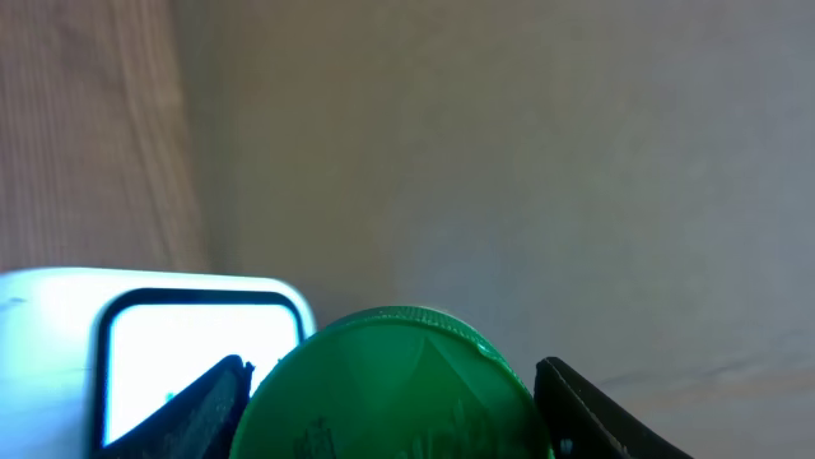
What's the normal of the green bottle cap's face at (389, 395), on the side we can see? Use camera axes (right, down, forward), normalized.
x=0.01, y=-0.03, z=-1.00
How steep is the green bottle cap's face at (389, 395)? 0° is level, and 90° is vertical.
71°
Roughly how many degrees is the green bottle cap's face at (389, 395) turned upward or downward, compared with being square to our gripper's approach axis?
26° up
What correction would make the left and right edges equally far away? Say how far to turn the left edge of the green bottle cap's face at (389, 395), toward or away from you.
turn it 2° toward me
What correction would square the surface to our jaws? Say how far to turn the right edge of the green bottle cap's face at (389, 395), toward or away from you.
0°
